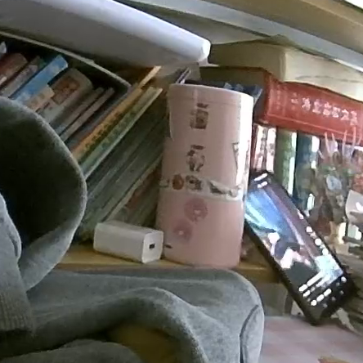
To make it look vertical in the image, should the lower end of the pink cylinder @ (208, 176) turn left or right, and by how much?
turn it right by 7 degrees
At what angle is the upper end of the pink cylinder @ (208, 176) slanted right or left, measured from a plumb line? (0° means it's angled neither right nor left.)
right by 1 degree
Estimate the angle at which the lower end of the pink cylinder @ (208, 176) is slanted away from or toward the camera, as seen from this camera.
away by 1 degree
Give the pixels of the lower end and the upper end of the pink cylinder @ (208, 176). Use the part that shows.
(195, 265) and (217, 87)
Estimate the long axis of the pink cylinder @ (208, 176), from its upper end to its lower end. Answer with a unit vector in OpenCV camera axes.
x=-0.16, y=0.99, z=0.03
